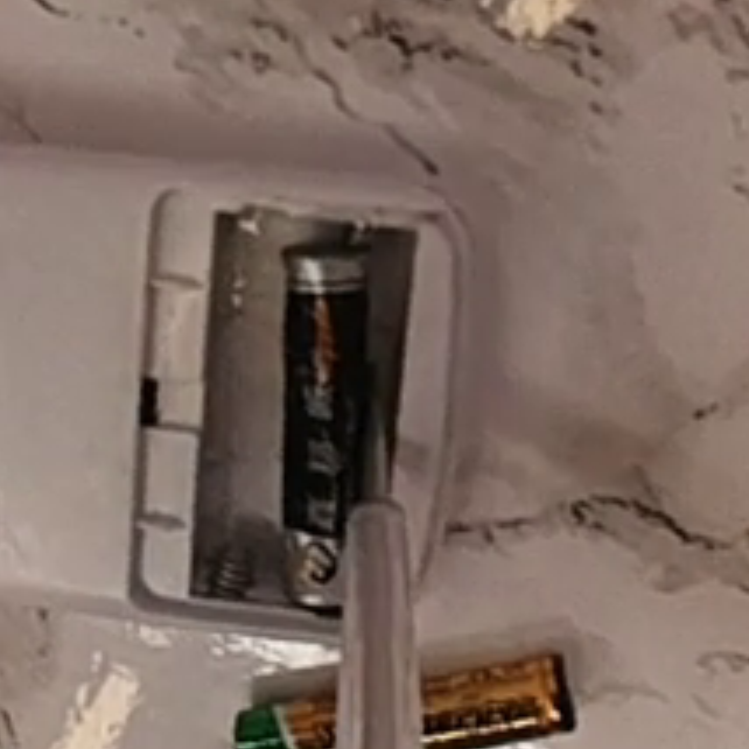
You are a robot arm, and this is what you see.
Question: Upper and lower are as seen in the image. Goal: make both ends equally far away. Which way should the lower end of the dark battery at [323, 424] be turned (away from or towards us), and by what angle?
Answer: turn it 8° towards us

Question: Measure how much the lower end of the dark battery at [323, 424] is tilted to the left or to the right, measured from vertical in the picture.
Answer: 3° to the left

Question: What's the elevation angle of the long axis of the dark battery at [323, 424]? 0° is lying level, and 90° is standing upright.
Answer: 8°

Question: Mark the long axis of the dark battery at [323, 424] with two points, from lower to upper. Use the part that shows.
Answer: [313, 602] and [333, 245]

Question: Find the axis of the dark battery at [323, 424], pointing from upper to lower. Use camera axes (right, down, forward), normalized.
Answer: x=-0.06, y=0.99, z=0.09

